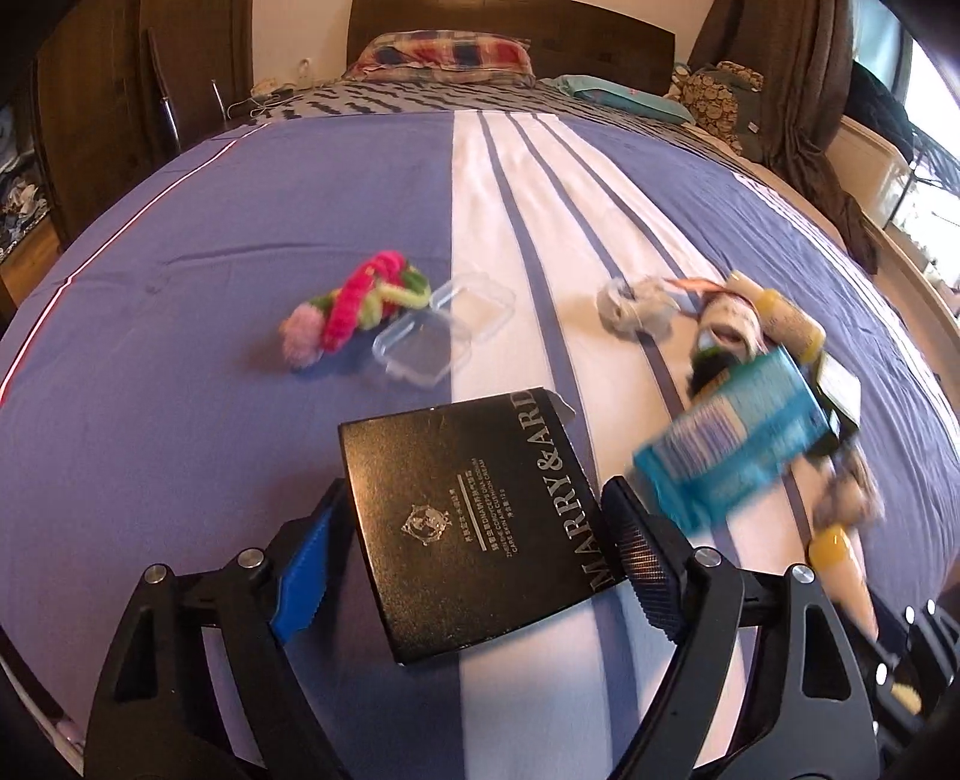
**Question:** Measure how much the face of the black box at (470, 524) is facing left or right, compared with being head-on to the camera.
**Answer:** right by 8 degrees

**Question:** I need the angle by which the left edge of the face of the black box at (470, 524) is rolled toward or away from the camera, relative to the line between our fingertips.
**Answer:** toward by 9 degrees

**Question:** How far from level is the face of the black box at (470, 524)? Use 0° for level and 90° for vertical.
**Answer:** 7 degrees

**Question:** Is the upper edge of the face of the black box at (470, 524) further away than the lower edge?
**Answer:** yes

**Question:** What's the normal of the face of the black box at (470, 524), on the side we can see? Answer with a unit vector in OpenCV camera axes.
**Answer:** (0.16, -0.53, -0.83)

